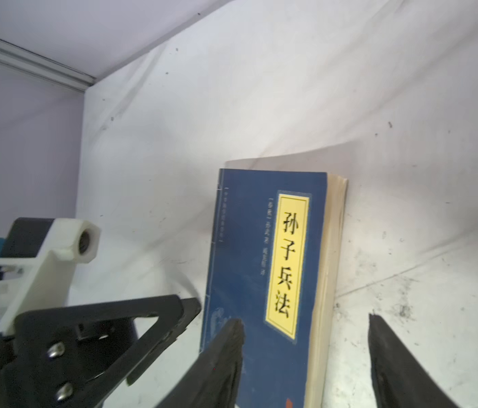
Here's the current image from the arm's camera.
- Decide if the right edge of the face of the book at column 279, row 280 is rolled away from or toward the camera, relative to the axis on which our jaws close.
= toward
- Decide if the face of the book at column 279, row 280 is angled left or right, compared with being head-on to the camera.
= left
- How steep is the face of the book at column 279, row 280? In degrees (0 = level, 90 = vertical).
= 7°
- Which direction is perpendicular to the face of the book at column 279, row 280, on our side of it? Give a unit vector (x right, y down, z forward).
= [-0.81, -0.06, -0.59]
